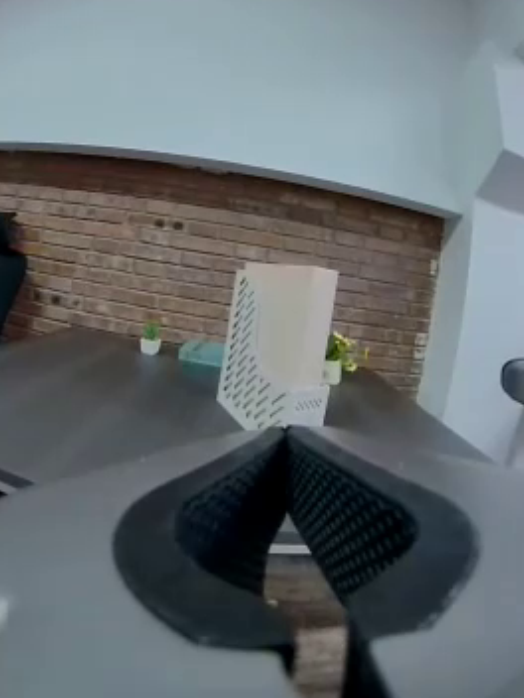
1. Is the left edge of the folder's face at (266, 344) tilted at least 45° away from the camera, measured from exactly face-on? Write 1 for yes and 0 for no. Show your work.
Normal (right, down, forward): (-0.85, -0.02, -0.53)
Result: 1
